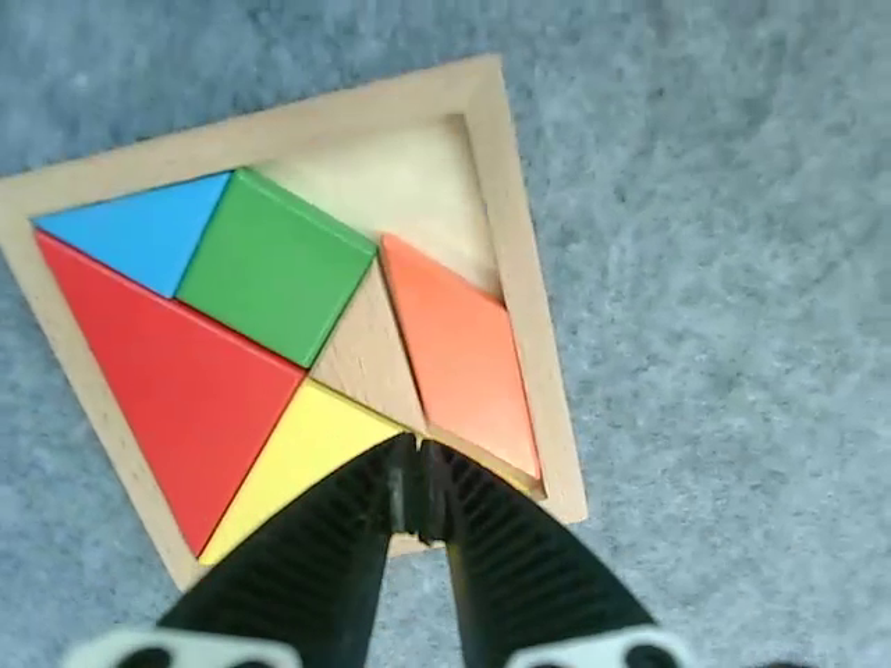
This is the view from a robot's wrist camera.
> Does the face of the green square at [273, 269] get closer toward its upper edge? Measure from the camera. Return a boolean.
True
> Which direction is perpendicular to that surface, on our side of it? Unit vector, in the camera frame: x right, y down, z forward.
(-0.03, 0.35, -0.94)
